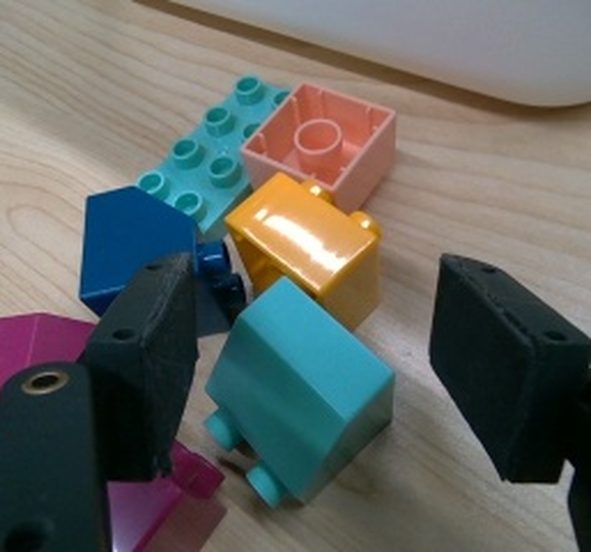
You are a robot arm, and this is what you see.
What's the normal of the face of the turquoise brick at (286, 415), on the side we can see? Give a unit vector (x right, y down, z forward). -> x=-0.64, y=0.14, z=-0.75
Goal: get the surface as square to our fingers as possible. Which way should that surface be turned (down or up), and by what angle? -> turn it down by 7°
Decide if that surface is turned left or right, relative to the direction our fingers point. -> left
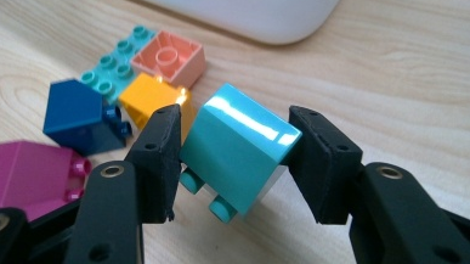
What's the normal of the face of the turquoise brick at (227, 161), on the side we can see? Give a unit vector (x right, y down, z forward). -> x=-0.41, y=0.23, z=-0.88
